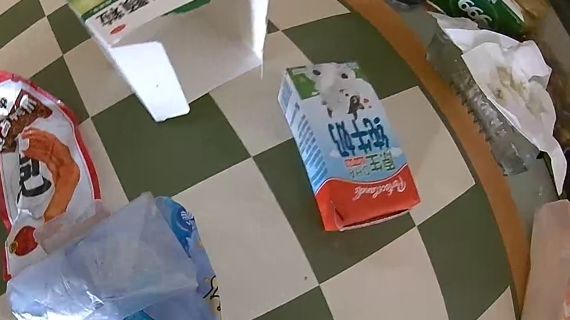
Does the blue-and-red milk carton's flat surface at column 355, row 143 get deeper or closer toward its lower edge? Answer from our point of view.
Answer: closer
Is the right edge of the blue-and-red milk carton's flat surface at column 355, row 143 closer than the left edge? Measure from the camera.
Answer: no
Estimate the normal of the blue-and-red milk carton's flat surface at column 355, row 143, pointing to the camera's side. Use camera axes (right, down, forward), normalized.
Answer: [0.14, -0.35, -0.93]
